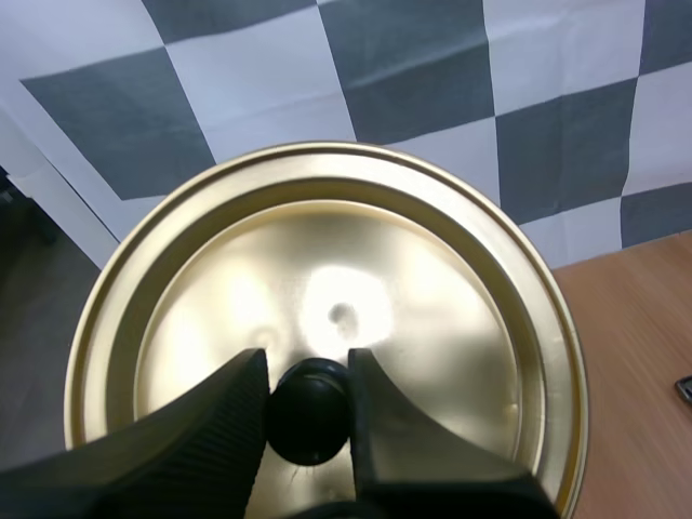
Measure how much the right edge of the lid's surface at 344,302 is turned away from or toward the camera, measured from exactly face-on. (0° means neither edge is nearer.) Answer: Toward the camera by 6 deg
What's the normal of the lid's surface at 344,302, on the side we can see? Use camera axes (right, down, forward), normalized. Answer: [-0.10, -0.09, -0.99]
